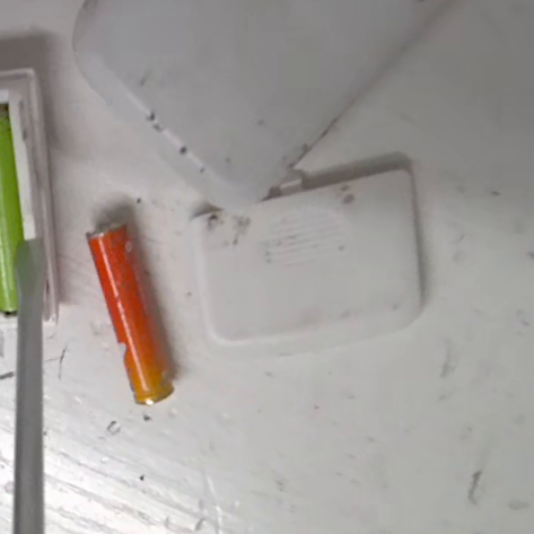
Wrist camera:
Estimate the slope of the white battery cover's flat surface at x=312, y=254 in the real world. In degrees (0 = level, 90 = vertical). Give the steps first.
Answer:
Normal (right, down, forward): x=0.07, y=0.17, z=-0.98
Up: x=0.06, y=0.19, z=-0.98
Result: 1 degree
